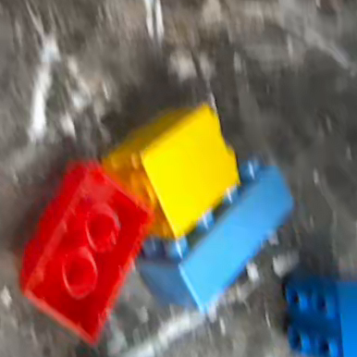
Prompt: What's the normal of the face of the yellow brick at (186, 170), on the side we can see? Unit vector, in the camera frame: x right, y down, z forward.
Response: (0.58, -0.01, -0.81)

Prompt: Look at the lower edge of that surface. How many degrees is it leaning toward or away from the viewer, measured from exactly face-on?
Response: 2 degrees toward the viewer

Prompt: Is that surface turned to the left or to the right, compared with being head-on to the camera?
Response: to the right

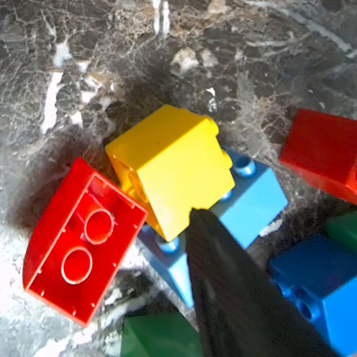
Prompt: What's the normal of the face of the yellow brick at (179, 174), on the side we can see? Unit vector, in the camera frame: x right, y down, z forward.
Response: (0.55, 0.30, -0.78)

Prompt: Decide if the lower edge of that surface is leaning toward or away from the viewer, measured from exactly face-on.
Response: away from the viewer

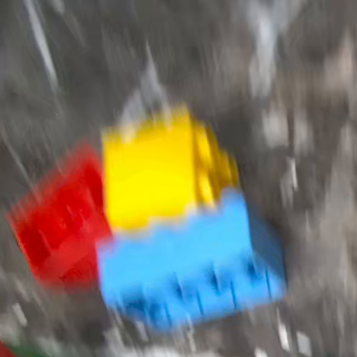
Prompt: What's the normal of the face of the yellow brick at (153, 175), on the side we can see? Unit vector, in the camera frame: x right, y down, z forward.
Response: (-0.53, -0.46, -0.72)

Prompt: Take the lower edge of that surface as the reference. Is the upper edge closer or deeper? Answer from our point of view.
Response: deeper

